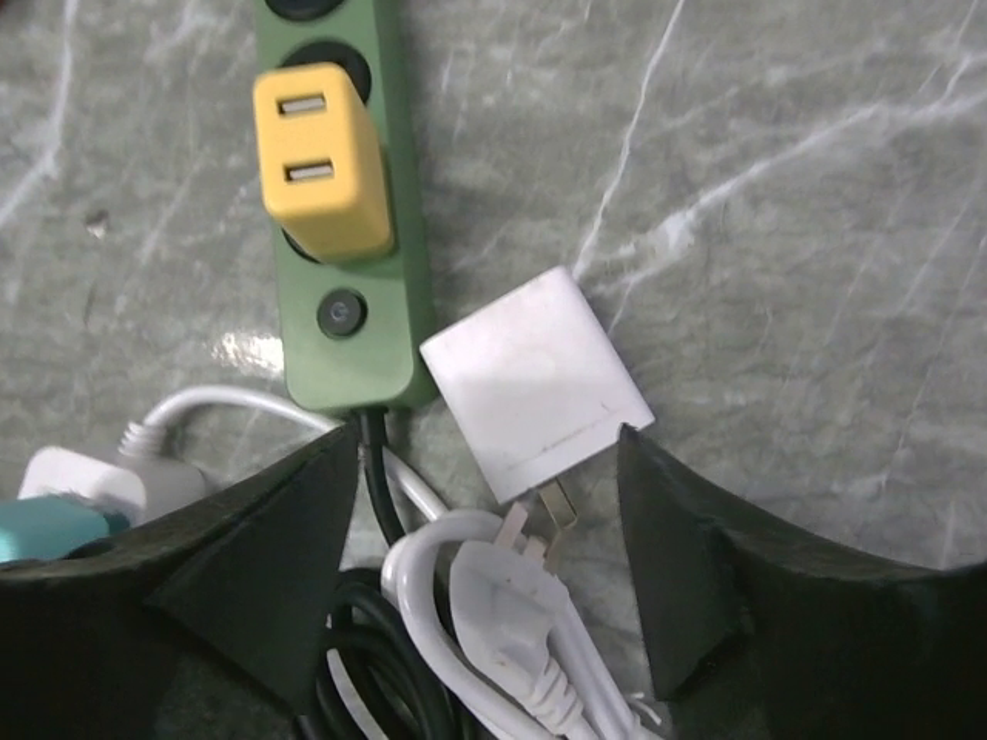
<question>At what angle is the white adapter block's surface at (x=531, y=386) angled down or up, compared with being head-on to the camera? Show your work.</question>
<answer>Normal (right, down, forward): [-0.20, -0.10, -0.97]
Result: 4° up</answer>
